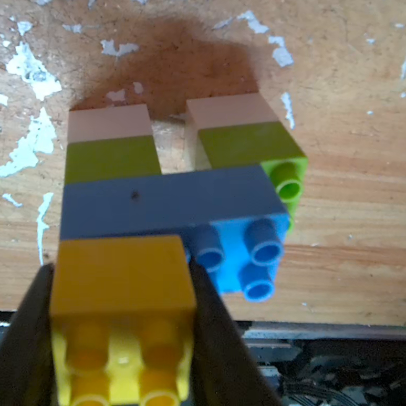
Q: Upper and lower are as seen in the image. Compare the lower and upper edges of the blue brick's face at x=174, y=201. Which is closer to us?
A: Lower.
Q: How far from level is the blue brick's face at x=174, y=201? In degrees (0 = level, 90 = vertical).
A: 88°.
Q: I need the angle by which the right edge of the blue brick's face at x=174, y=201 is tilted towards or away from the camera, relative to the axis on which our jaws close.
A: 4° towards.
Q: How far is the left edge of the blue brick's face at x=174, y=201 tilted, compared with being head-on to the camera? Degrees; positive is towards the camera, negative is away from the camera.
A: 2
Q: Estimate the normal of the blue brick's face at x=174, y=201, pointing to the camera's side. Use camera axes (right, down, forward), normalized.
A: (0.07, -0.65, -0.75)
